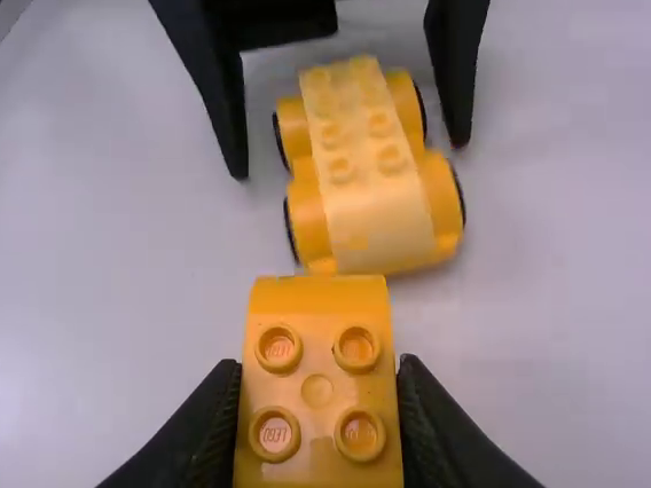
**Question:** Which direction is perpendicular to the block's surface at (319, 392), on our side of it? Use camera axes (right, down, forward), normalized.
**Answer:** (-0.07, -0.48, -0.87)

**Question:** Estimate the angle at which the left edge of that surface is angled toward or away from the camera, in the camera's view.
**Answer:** Away by 5°.

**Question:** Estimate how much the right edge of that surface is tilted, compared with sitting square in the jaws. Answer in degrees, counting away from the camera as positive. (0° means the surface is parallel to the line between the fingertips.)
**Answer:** -4

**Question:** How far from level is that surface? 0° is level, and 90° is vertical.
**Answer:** 7°.

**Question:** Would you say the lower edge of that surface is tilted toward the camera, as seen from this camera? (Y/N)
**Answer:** Y

